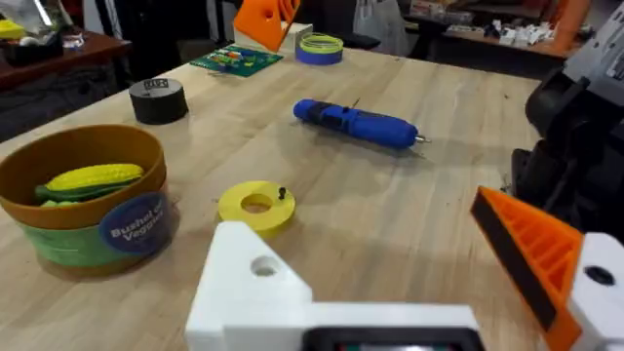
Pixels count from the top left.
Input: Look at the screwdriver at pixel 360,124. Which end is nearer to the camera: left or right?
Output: right
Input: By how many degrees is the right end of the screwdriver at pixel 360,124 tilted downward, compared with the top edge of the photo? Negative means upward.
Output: 15
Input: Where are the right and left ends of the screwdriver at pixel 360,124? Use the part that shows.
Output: 429,142 and 294,107
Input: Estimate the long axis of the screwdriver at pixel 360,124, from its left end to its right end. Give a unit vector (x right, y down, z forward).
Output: x=0.87, y=0.30, z=-0.39
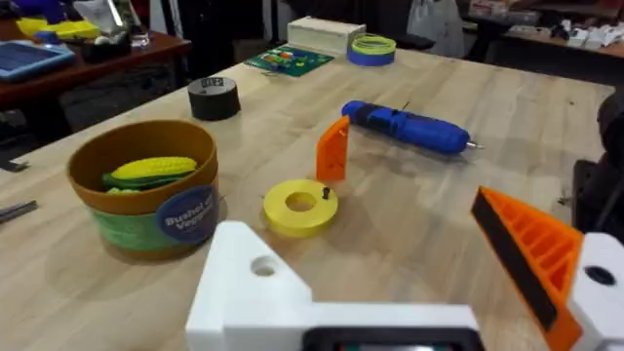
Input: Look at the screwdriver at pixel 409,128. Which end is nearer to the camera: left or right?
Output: right
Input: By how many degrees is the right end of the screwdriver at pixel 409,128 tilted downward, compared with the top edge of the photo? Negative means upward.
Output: 16
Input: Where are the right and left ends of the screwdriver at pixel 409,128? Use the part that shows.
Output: 482,149 and 342,108
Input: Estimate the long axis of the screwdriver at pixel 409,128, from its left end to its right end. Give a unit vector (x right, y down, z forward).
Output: x=0.80, y=0.34, z=-0.49
